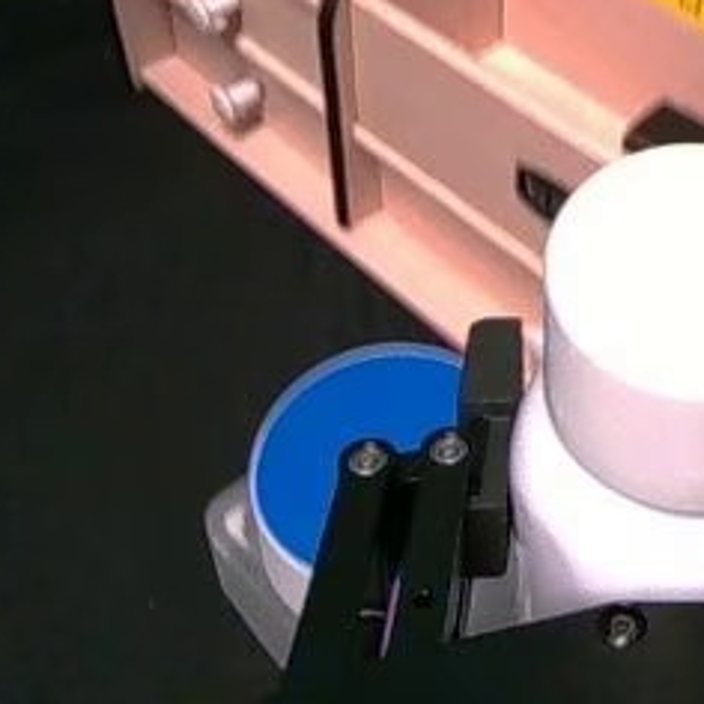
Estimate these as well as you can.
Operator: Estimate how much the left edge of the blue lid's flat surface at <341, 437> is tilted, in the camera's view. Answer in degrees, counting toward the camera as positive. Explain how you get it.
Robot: Normal (right, down, forward): x=-0.10, y=-0.64, z=-0.76
Result: -8
